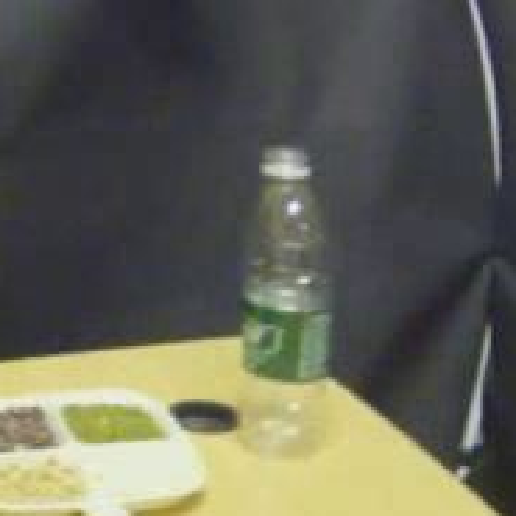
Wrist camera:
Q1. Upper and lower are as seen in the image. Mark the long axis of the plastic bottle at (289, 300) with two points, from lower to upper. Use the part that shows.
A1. (277, 455) and (283, 145)

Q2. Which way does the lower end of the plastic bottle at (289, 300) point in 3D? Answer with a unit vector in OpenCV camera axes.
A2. x=-0.04, y=0.99, z=0.13

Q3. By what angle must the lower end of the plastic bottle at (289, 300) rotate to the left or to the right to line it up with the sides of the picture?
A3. Turn it 1 degree right

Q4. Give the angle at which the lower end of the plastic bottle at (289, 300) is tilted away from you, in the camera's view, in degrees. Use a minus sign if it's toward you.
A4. 11

